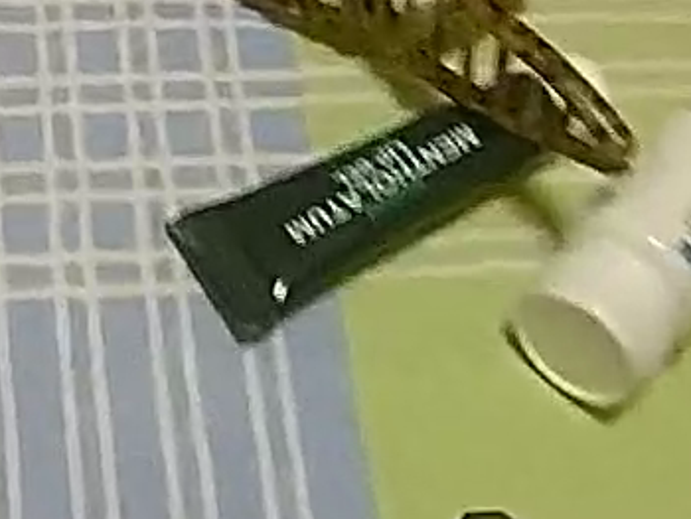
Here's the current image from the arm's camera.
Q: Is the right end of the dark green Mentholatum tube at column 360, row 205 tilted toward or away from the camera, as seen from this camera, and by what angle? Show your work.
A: Ends: right column 523, row 118; left column 196, row 290
Axis, left to right (right, down, forward): (0.84, -0.44, 0.32)
Result: 20 deg away from the camera
